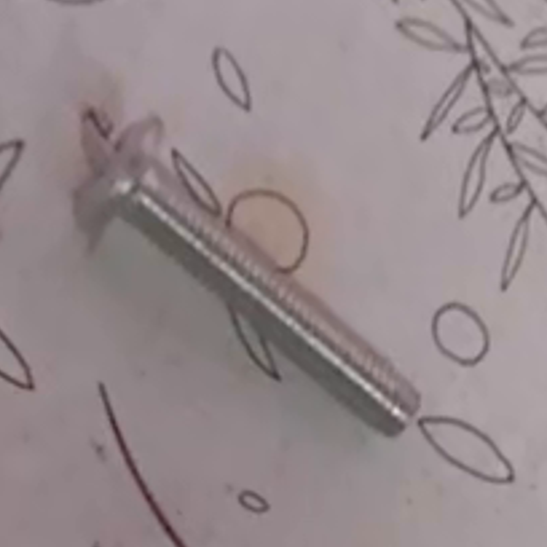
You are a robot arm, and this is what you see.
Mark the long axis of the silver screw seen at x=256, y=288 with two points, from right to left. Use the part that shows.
x=412, y=425 and x=92, y=146
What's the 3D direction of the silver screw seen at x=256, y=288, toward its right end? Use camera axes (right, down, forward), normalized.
(0.77, 0.62, 0.16)
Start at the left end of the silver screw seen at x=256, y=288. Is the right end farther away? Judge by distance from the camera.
Yes.
